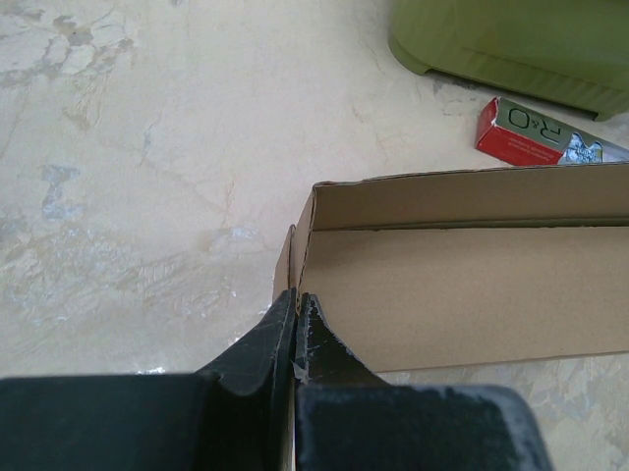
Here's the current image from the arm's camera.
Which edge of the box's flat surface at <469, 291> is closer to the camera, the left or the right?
the left edge
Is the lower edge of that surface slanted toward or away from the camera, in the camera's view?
toward the camera
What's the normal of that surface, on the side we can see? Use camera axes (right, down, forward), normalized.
[0.15, -0.32, -0.94]
